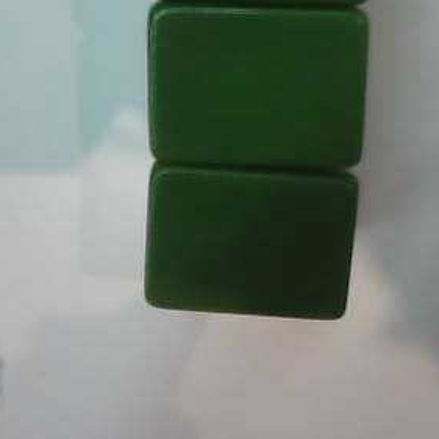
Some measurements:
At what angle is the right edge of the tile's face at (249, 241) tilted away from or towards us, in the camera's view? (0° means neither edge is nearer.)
5° towards.
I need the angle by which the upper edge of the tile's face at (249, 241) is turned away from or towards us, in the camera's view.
25° towards.
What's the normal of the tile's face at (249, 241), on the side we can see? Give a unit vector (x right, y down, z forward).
[-0.11, 0.40, -0.91]
